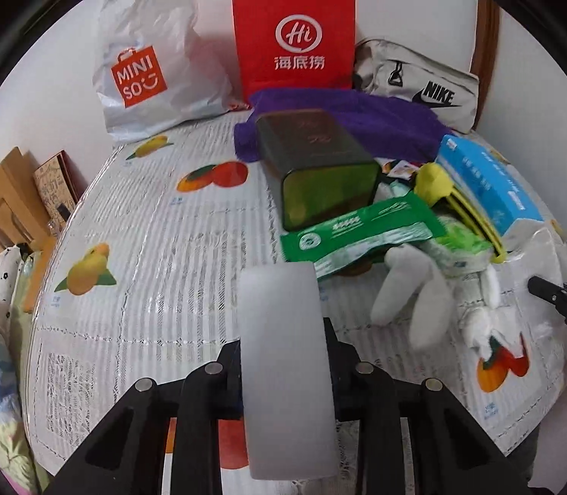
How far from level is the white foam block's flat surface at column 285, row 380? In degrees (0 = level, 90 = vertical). 5 degrees
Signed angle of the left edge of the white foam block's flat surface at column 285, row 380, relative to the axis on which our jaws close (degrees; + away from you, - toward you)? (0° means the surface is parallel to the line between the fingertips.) -3
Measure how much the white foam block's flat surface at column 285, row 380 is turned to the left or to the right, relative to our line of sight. To the right by 4 degrees
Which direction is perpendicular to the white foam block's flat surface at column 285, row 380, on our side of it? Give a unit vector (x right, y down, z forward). (0.06, -0.63, -0.77)
